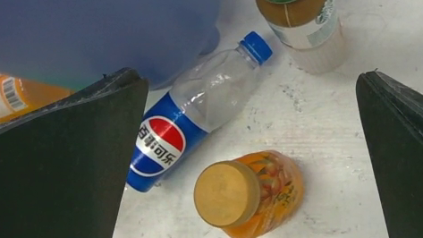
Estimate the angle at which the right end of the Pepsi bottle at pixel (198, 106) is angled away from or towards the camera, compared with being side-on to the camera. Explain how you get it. Ends: right (264, 40); left (124, 178)
Axis, left to right (right, down, forward): (0.71, -0.70, 0.06)
Result: away from the camera by 3 degrees
